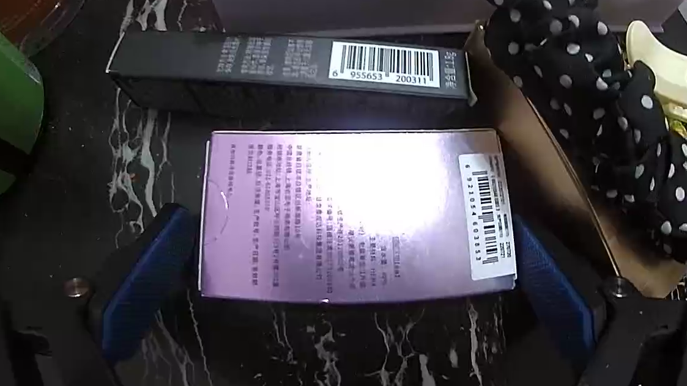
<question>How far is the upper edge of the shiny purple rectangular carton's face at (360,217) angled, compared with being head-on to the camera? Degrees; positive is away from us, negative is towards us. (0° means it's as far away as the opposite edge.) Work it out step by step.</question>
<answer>Normal (right, down, forward): [-0.01, -0.21, -0.98]
Result: 8</answer>
